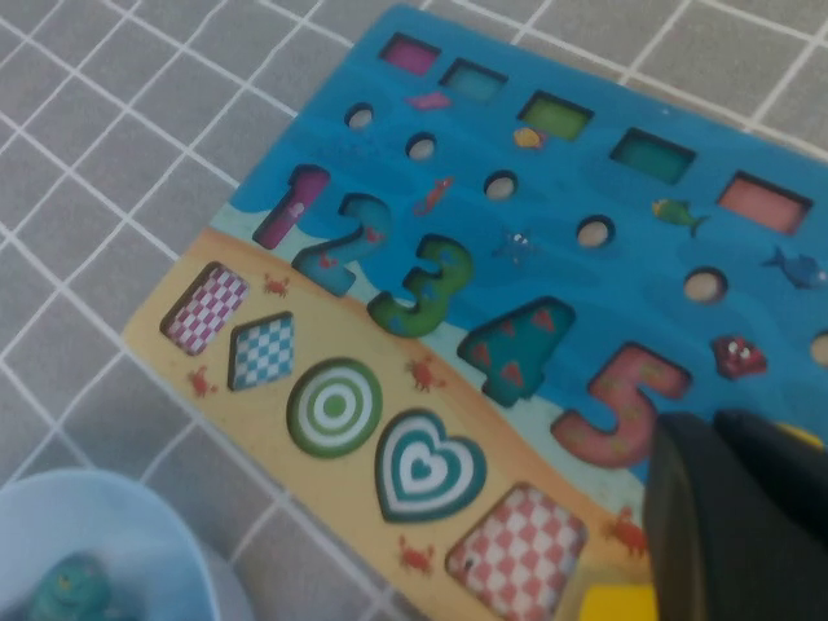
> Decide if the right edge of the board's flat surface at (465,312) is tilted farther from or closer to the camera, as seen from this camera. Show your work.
Normal (right, down, forward): x=-0.32, y=-0.40, z=-0.86
Result: closer to the camera
